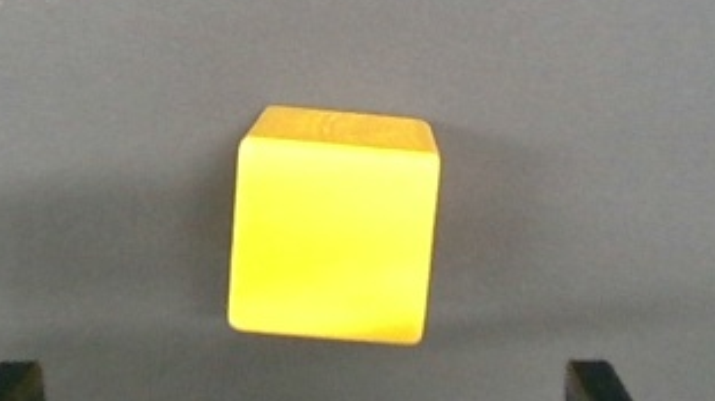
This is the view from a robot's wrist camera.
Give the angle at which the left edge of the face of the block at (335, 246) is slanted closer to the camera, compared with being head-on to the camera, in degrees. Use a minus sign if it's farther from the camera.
1

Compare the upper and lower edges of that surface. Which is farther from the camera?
lower

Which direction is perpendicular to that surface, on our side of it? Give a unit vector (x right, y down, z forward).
[0.04, 0.25, -0.97]

